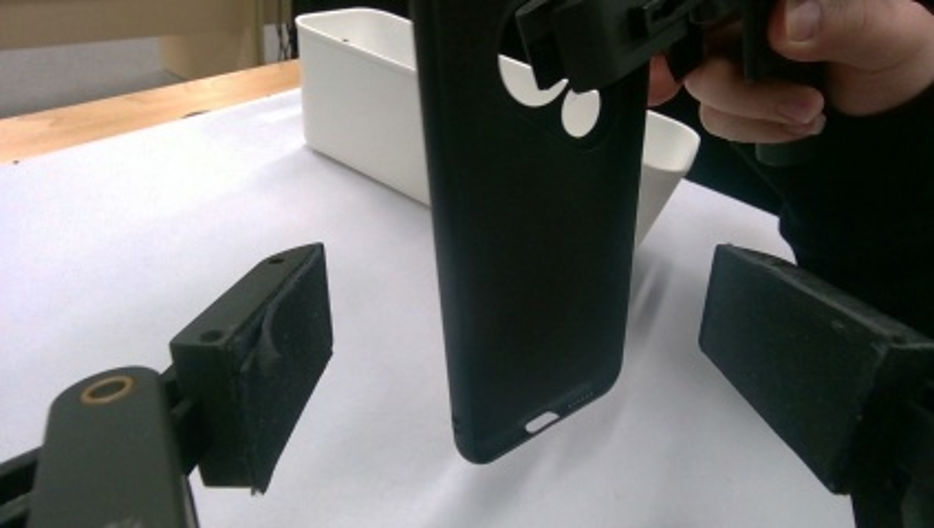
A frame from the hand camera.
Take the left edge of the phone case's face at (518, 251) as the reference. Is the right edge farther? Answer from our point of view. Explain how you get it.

Normal (right, down, forward): x=0.53, y=0.32, z=-0.79
Result: yes

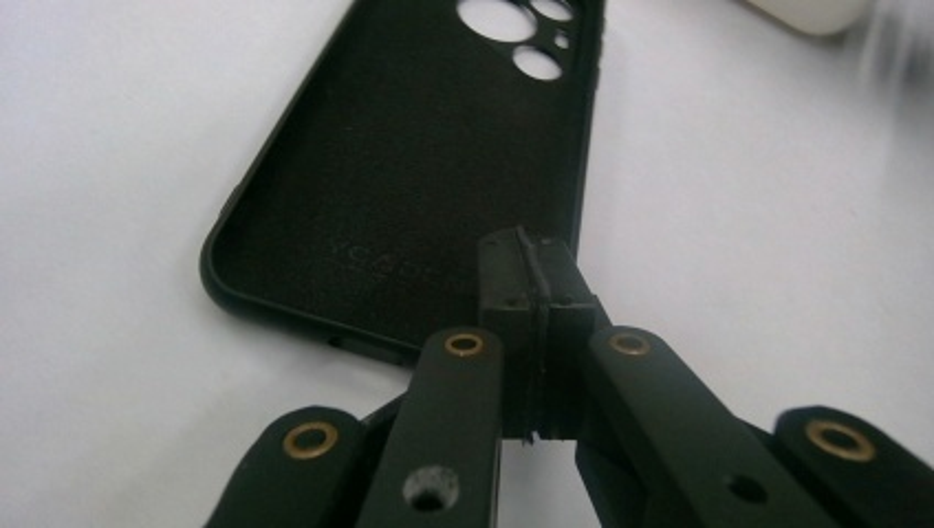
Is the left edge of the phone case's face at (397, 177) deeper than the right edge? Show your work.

Normal (right, down, forward): x=0.23, y=-0.48, z=-0.84
Result: no

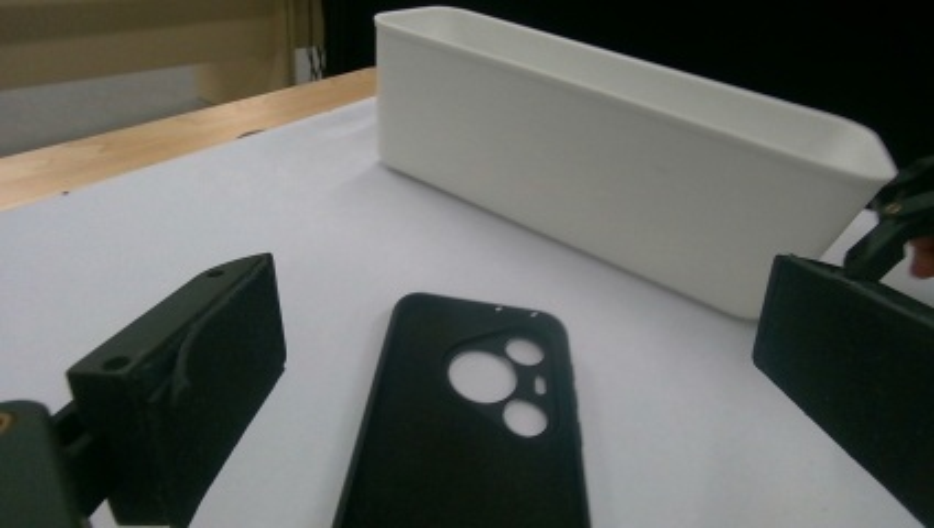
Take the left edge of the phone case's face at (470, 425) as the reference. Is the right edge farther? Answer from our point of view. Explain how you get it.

Normal (right, down, forward): x=0.17, y=-0.77, z=-0.61
Result: yes

